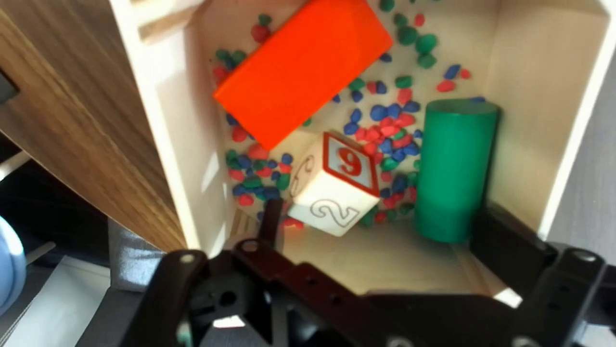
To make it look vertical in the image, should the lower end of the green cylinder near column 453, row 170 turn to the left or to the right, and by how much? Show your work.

Ends: lower column 442, row 242; upper column 464, row 97
Result: turn it right by 8 degrees

